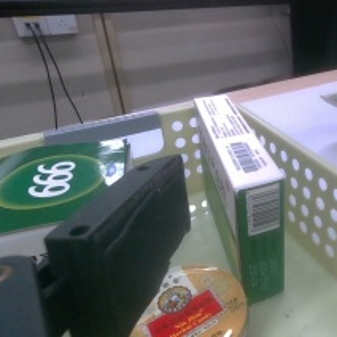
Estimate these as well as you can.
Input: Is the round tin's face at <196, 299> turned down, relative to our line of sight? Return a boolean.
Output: False
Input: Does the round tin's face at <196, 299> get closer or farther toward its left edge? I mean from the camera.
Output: Farther
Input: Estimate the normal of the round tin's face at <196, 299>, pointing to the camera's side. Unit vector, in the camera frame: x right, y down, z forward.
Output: x=-0.17, y=-0.82, z=-0.55
